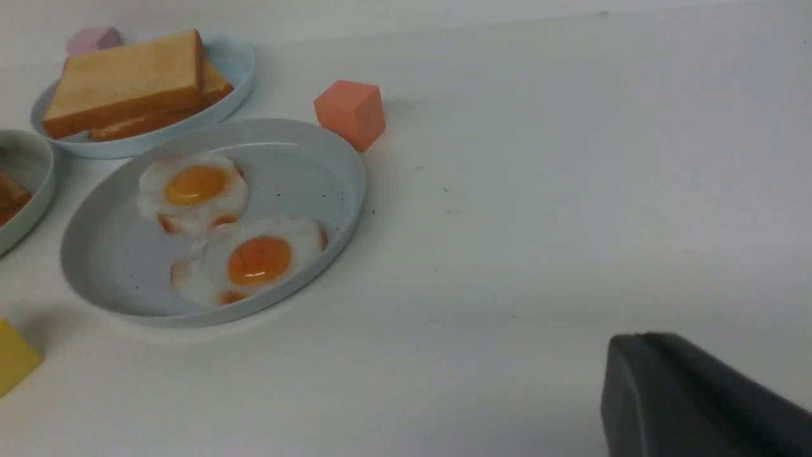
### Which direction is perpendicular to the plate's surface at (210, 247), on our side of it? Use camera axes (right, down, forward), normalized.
x=-0.17, y=-0.70, z=-0.69

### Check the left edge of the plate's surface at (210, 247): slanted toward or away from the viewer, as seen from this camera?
away

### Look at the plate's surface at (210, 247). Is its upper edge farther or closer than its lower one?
farther

